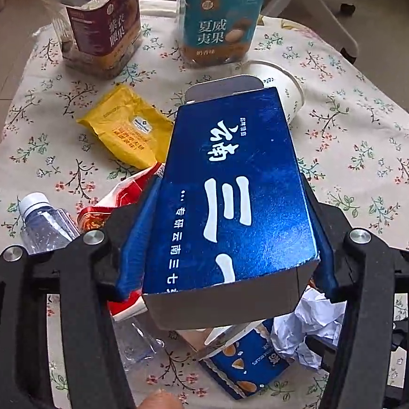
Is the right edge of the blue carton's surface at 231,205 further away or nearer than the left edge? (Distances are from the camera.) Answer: Nearer.
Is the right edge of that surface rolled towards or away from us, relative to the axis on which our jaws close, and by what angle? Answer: 11 deg towards.
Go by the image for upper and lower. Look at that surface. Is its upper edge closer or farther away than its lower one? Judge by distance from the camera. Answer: Farther away.
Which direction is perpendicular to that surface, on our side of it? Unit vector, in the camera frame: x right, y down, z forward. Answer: (-0.23, -0.60, -0.77)
